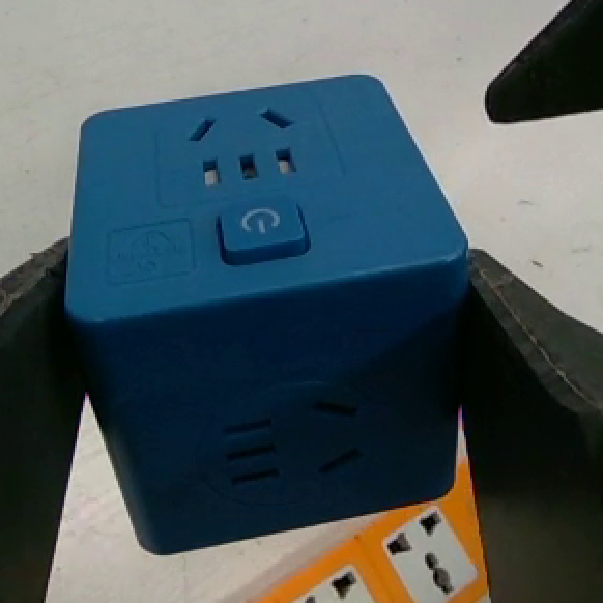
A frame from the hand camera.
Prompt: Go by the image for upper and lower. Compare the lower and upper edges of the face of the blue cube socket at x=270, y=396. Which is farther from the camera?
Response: Lower.

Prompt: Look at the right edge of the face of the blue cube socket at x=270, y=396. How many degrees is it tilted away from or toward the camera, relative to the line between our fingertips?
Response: 10° away.

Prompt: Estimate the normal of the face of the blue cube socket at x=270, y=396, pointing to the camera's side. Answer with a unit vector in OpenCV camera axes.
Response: x=0.16, y=0.64, z=-0.75

